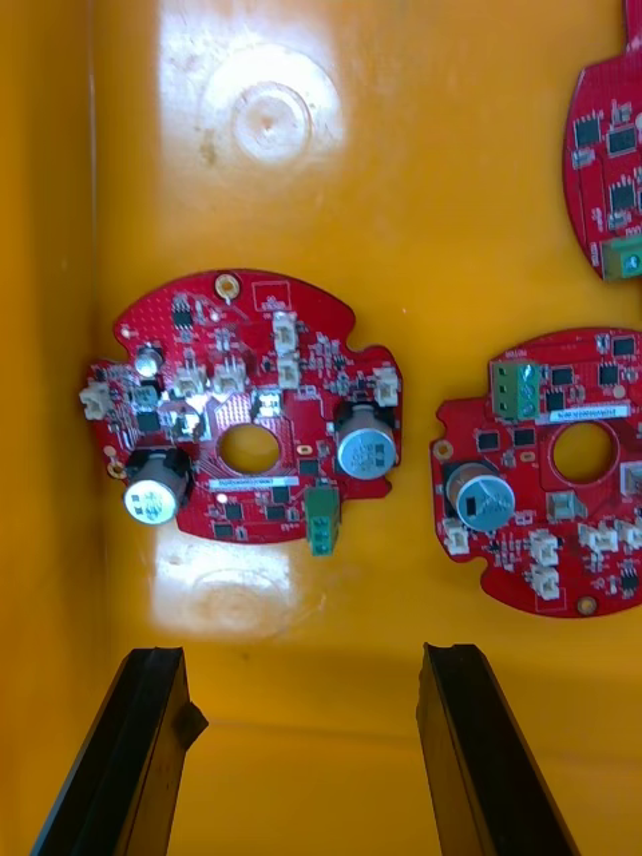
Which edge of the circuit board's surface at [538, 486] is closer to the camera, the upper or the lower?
upper
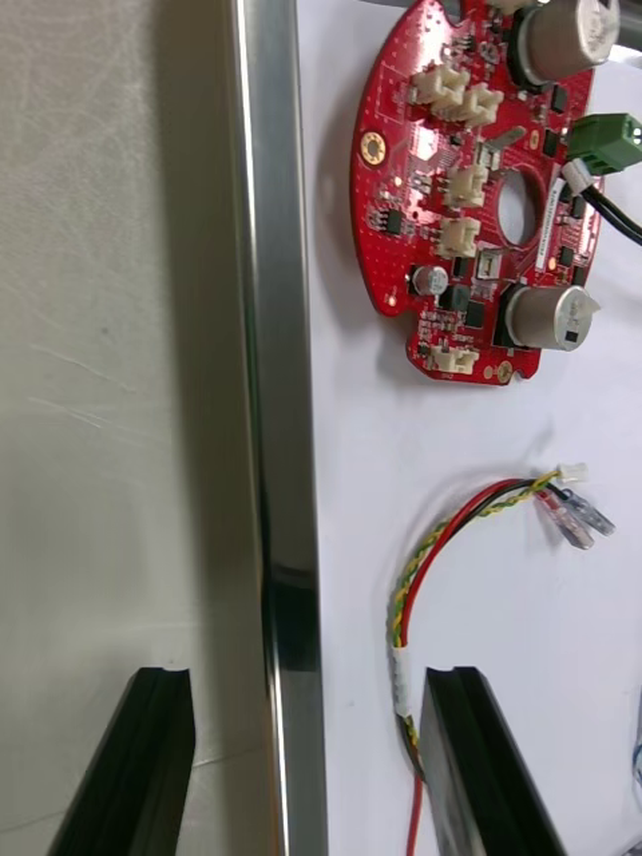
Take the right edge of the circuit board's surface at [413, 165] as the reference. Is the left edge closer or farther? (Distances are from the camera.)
closer
